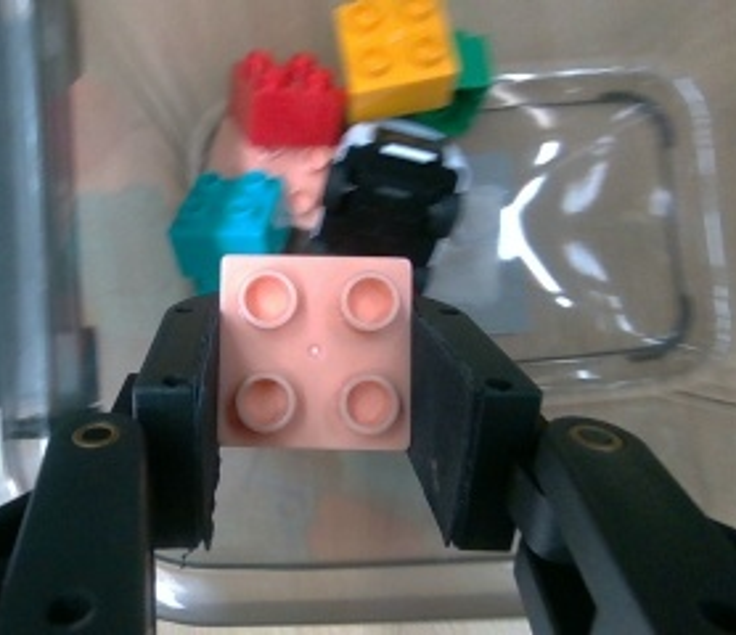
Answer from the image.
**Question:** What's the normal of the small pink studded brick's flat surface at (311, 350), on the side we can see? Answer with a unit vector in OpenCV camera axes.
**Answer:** (0.17, -0.01, -0.98)

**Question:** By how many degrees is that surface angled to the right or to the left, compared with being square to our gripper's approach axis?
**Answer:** 2 degrees to the left

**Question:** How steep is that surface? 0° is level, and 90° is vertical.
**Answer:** 2 degrees

